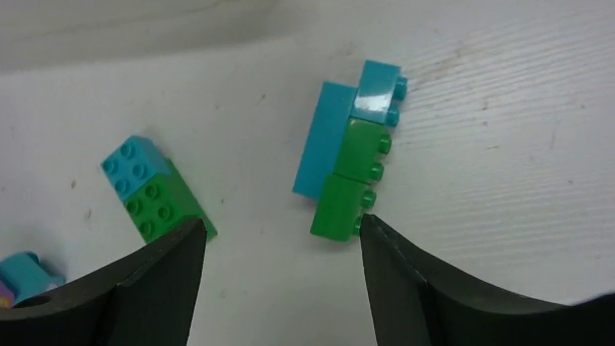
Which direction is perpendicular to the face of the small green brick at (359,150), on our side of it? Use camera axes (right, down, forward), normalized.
(-0.22, -0.10, -0.97)
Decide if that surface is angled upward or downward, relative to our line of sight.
up
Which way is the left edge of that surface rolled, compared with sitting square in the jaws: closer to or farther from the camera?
farther
